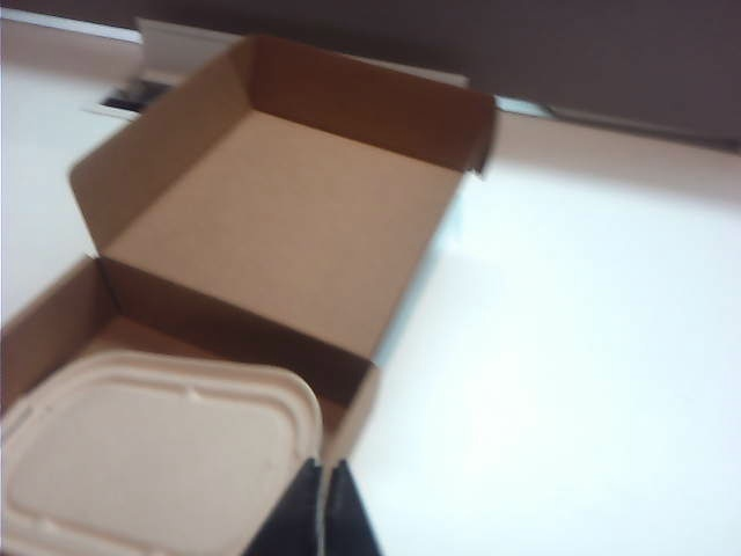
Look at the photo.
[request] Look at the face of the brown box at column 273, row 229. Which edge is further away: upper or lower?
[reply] the upper edge
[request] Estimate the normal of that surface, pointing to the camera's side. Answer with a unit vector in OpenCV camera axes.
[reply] [0.04, -0.62, -0.78]
